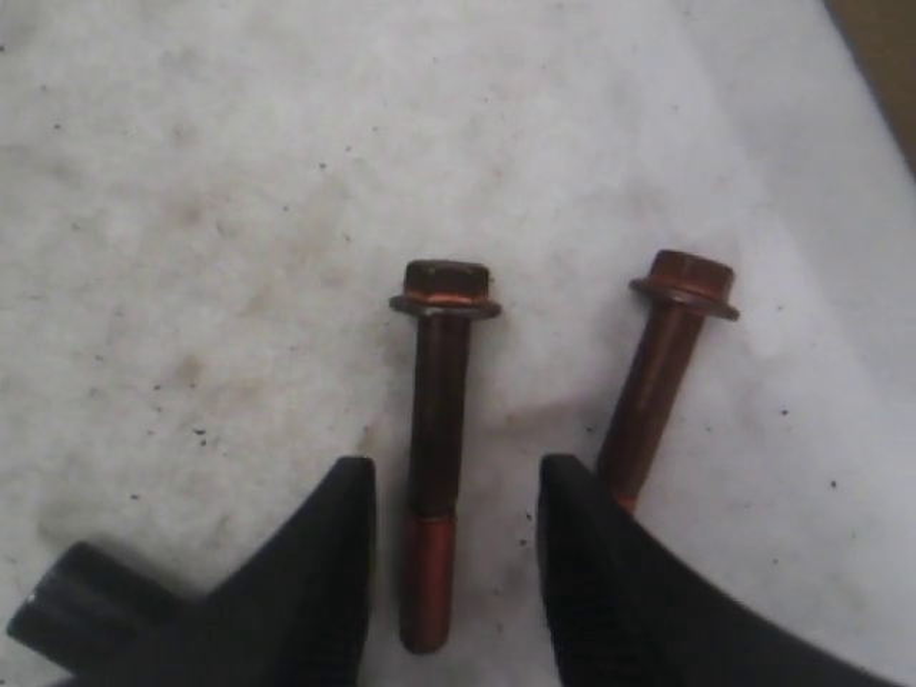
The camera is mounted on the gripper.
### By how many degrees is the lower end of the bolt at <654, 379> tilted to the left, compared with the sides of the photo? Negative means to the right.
20

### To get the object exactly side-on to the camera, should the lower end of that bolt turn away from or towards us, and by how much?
turn it towards us by 7 degrees

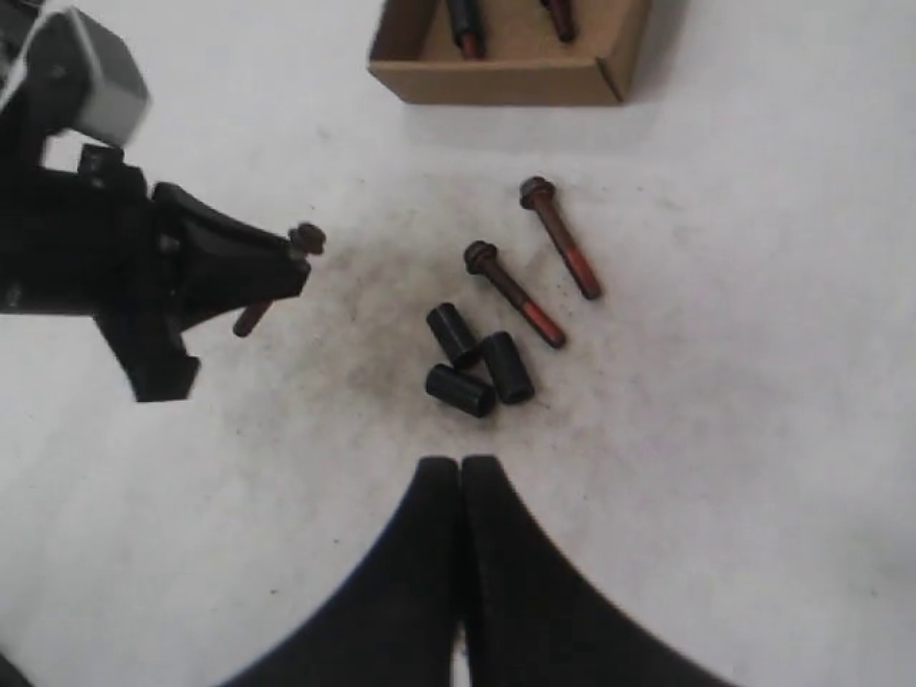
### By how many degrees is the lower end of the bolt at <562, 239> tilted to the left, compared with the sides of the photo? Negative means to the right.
-29

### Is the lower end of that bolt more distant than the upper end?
no

